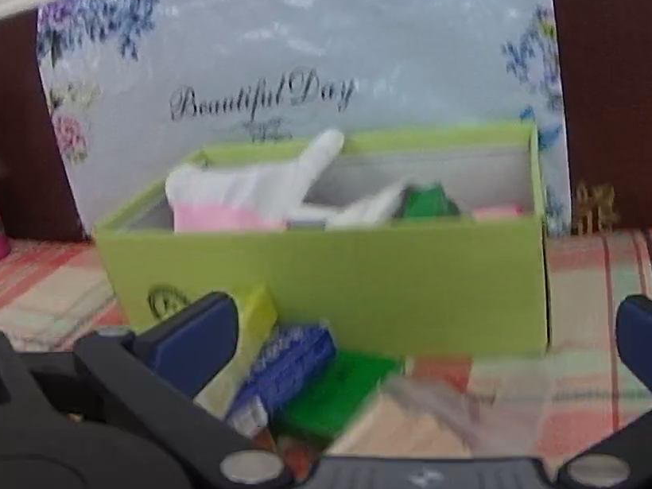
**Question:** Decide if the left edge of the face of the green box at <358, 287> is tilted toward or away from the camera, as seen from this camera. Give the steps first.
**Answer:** Normal (right, down, forward): x=-0.29, y=0.50, z=-0.82
Result: away

